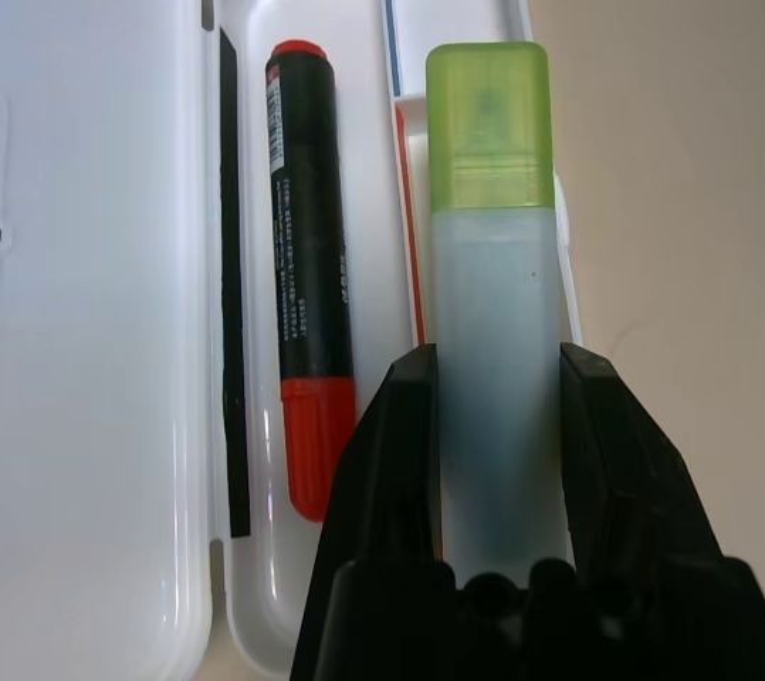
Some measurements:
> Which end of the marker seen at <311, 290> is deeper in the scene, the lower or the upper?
the upper end
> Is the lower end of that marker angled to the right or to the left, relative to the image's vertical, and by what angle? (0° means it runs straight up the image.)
to the right by 3 deg
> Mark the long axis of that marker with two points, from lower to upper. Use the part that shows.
<323, 521> and <300, 40>
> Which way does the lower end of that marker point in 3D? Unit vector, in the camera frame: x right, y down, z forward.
[0.07, 0.97, -0.24]
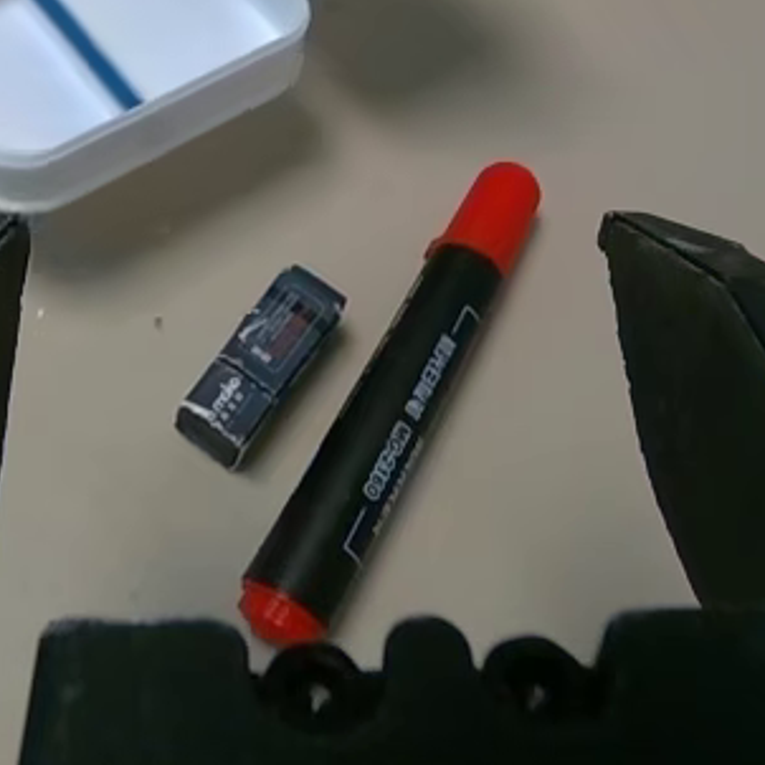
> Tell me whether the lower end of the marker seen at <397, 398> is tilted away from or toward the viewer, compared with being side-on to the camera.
toward the viewer
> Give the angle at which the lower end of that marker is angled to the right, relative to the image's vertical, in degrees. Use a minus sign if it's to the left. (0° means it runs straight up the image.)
-28
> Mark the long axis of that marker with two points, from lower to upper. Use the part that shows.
<265, 640> and <522, 166>
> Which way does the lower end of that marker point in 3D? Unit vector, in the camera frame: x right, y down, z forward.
[-0.45, 0.78, -0.43]
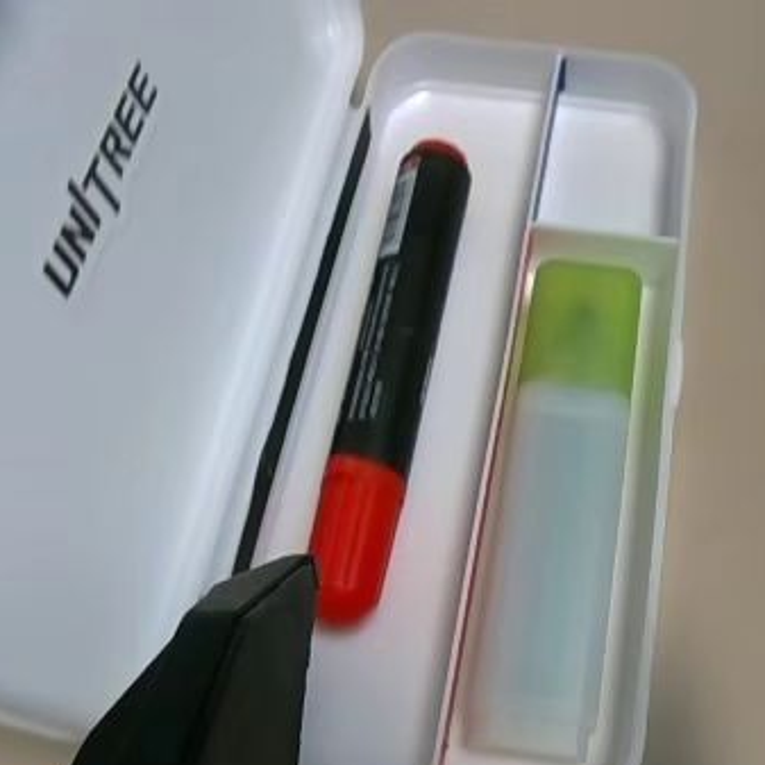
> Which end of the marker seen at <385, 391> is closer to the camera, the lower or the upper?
the lower end
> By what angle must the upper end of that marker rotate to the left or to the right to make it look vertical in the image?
turn it to the left by 12 deg
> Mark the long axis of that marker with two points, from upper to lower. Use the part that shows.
<440, 141> and <334, 624>
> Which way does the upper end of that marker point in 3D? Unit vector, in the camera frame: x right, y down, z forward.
[0.19, -0.82, 0.54]
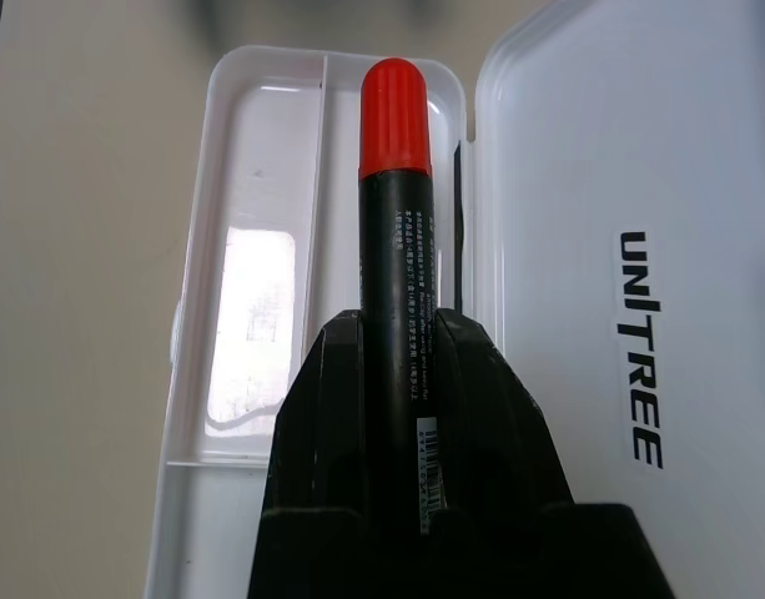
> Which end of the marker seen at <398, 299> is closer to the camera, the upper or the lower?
the lower end
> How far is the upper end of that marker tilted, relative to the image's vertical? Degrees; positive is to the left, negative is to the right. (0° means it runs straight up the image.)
1
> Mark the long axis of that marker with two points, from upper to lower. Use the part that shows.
<395, 58> and <400, 539>
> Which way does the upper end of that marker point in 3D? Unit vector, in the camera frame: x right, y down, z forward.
[0.00, -0.99, 0.15]
